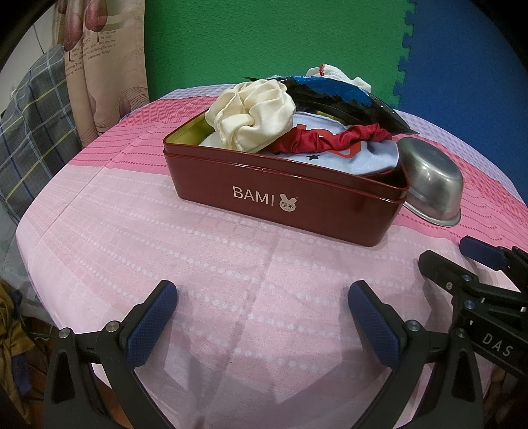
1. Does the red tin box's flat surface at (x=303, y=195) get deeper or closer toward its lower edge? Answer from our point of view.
Deeper
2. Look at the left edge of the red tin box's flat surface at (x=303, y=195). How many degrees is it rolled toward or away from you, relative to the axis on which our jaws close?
18 deg away
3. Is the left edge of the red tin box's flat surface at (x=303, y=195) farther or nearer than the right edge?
Farther
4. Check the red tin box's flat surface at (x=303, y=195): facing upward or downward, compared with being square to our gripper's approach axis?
Down
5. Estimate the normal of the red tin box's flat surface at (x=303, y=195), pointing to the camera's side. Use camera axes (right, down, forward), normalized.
x=-0.30, y=0.68, z=-0.67
